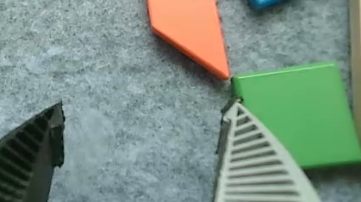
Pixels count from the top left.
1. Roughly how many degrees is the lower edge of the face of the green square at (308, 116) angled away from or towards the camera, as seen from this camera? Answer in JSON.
{"direction": "towards", "degrees": 4}
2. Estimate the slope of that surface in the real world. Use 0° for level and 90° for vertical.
0°.
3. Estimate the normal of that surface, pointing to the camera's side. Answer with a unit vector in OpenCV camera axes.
(0.05, -0.10, -0.99)
